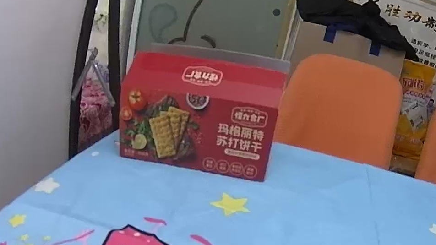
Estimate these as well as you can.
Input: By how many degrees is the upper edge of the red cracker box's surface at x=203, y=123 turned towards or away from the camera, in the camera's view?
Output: towards by 16°
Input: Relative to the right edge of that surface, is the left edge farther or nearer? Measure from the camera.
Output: farther
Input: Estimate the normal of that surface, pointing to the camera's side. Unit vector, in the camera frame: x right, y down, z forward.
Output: x=-0.23, y=0.27, z=-0.93
